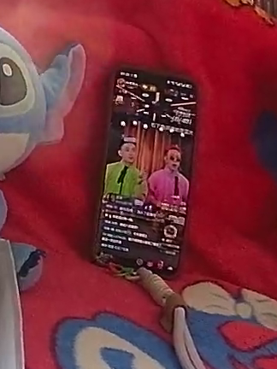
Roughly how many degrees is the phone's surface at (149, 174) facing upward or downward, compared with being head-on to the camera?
6° up
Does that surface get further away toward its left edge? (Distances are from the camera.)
no
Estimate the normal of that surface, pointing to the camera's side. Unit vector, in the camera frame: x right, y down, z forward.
x=0.12, y=-0.09, z=-0.99
